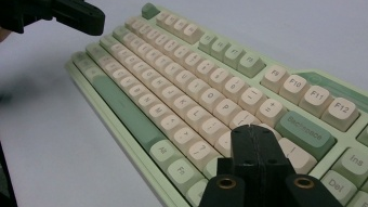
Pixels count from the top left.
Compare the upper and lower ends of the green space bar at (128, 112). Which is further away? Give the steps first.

Ends: lower (156, 145); upper (97, 77)
Axis, upper to lower (right, down, forward): [0.55, 0.46, -0.70]
Result: the upper end

